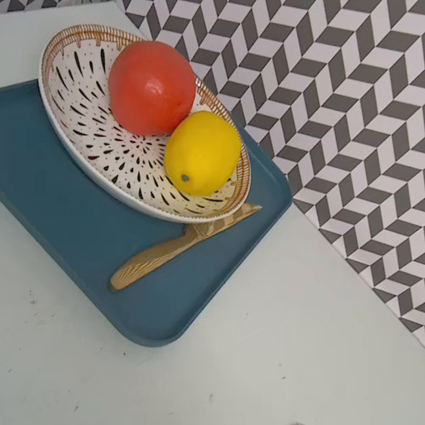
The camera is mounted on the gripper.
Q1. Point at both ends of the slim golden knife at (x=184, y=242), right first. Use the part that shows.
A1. (x=259, y=204) and (x=108, y=281)

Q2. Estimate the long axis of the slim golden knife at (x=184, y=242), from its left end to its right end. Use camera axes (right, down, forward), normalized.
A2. x=0.58, y=-0.25, z=0.78

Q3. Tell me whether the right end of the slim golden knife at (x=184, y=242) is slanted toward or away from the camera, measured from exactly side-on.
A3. Away from the camera.

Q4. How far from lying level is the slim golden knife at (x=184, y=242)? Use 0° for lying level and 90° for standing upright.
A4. 3°.

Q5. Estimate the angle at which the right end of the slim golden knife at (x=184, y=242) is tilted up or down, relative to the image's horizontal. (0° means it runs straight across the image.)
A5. 27° up.

